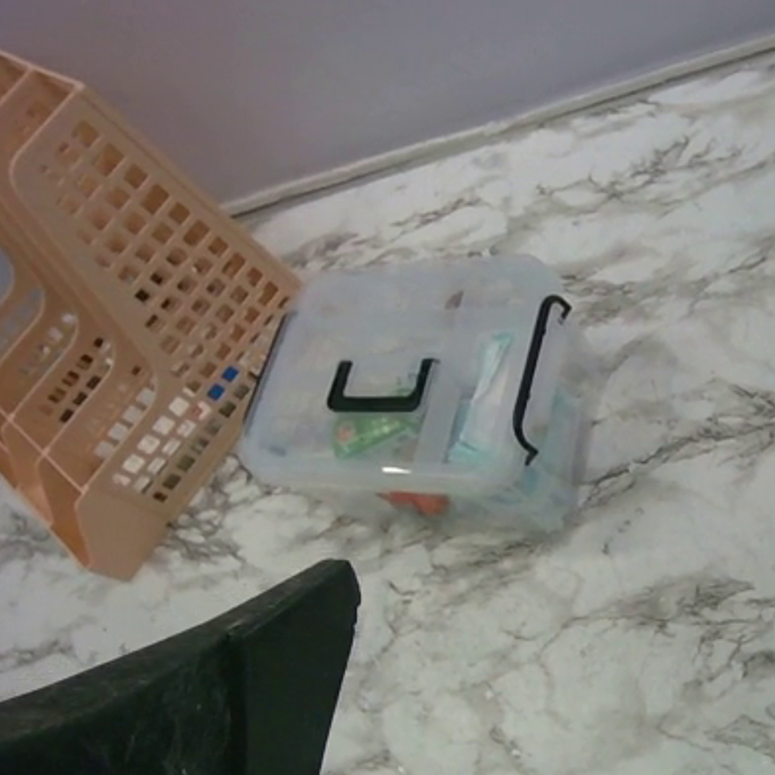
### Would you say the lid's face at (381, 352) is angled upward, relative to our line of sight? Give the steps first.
Normal (right, down, forward): (-0.54, -0.48, -0.69)
Result: yes

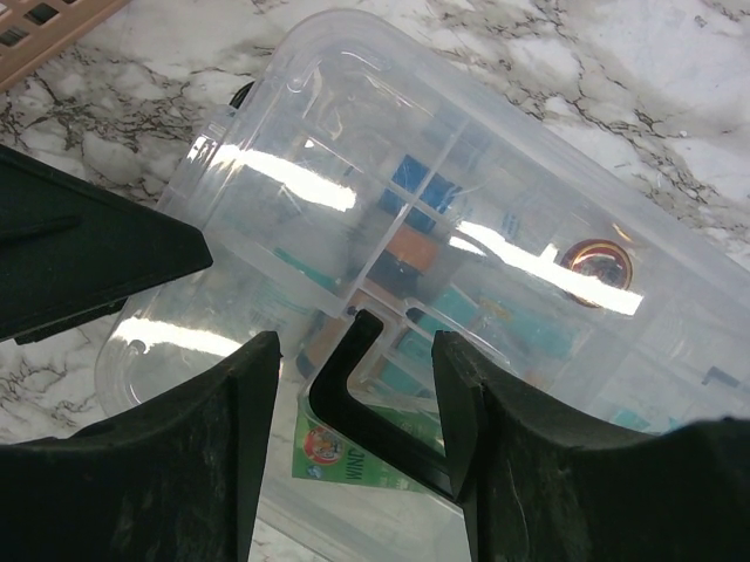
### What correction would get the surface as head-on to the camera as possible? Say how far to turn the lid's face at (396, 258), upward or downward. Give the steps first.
Normal (right, down, forward): (-0.02, 0.16, -0.99)
Result: turn it 6° up

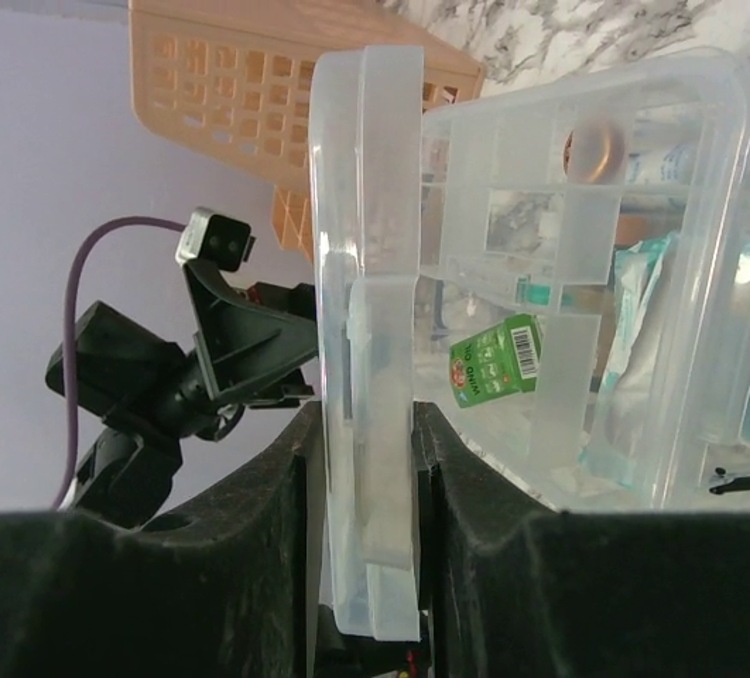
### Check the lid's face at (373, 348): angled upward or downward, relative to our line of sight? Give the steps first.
Normal (right, down, forward): (-0.17, 0.19, -0.97)
Result: down

